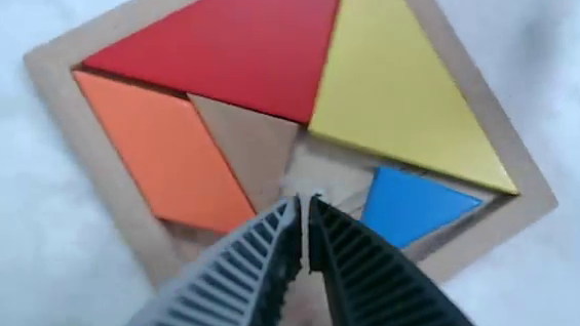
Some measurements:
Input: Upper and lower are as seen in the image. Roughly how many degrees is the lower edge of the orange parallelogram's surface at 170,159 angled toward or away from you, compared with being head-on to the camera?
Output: 1 degree toward
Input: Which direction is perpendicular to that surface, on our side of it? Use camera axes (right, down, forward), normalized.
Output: (-0.02, 0.00, -1.00)
